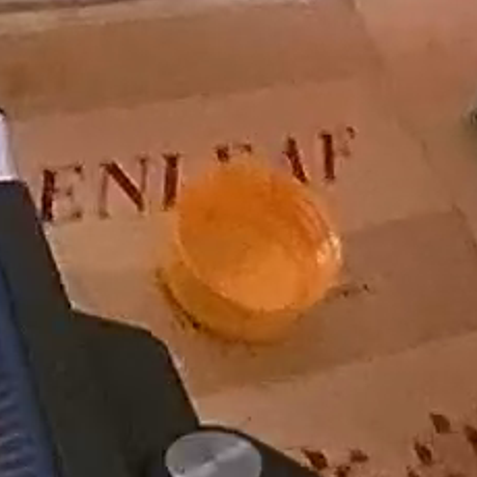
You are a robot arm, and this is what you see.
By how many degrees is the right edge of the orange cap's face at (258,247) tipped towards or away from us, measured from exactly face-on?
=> Away by 25 degrees.
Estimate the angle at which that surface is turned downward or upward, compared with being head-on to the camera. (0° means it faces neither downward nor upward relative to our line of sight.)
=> Up by 31 degrees.
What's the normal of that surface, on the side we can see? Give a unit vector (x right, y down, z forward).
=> x=0.36, y=-0.48, z=-0.80
